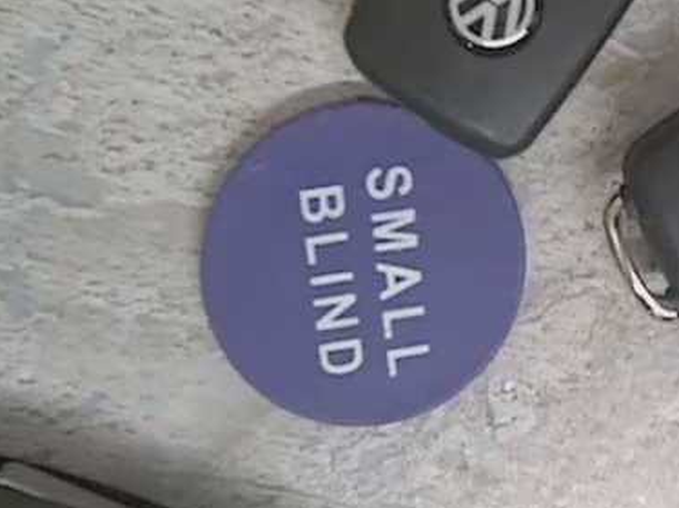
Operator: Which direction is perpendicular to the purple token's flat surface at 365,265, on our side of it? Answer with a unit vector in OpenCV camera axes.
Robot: [0.00, 0.27, -0.96]
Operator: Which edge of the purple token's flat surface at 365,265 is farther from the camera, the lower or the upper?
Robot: lower
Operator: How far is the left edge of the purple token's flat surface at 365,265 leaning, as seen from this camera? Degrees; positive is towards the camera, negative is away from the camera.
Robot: 1
